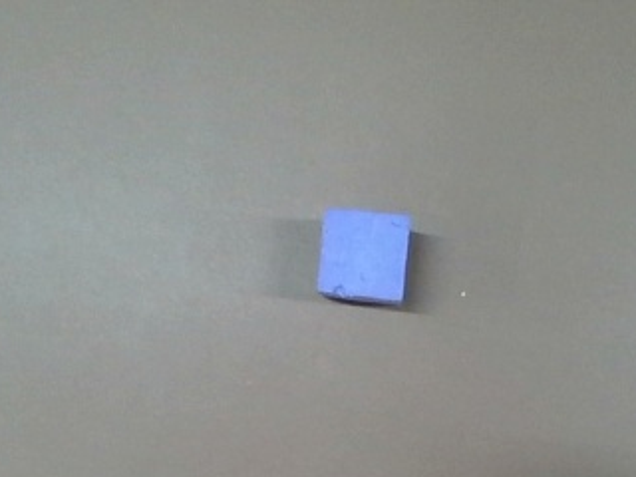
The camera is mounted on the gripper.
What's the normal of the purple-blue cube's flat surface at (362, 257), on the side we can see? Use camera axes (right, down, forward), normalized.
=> [-0.05, -0.15, -0.99]
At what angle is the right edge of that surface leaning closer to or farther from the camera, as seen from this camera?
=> 0°.
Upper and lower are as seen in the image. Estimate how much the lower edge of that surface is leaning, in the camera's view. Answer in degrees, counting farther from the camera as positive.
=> -7
